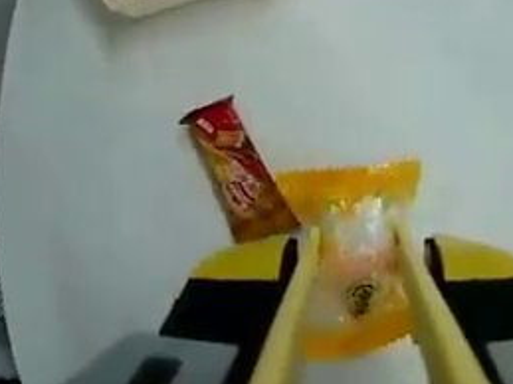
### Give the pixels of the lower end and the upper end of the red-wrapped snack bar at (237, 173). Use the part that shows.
(271, 239) and (206, 105)

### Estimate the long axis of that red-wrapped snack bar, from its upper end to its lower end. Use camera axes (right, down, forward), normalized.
(0.42, 0.84, -0.35)

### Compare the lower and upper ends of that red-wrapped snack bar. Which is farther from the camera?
the upper end

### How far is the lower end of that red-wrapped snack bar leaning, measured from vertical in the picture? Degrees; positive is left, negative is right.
-26

